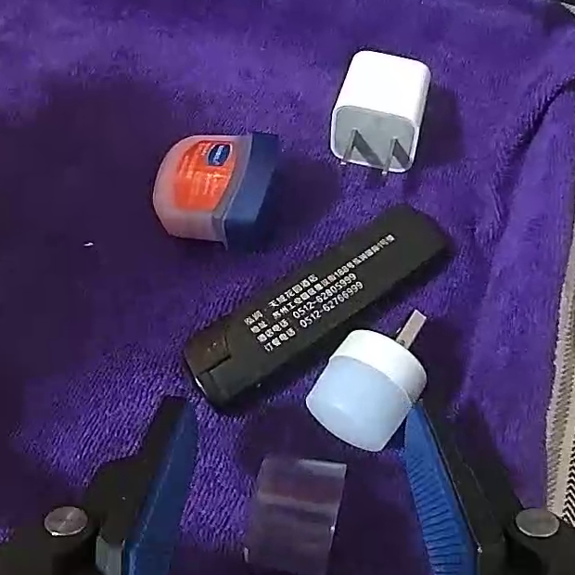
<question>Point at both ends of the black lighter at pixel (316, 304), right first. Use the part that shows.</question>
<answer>(435, 218) and (196, 387)</answer>
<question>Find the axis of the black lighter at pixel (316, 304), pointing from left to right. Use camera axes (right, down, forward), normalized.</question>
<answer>x=0.80, y=-0.55, z=0.26</answer>
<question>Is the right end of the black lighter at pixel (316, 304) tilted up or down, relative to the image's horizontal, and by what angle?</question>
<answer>35° up</answer>
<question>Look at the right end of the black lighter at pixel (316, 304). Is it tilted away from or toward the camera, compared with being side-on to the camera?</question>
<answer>away from the camera</answer>
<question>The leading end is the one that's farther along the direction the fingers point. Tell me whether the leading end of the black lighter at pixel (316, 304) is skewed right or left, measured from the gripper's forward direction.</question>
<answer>right</answer>
